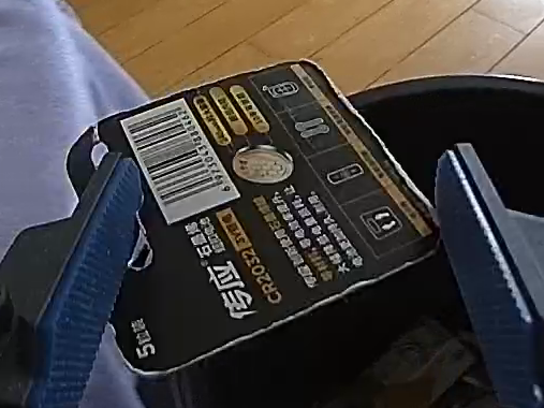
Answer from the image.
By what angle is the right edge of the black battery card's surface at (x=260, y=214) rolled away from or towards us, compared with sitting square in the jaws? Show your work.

Normal (right, down, forward): (-0.02, -0.53, -0.85)
Line between the fingertips: (1.00, 0.01, -0.02)
Result: 0 deg

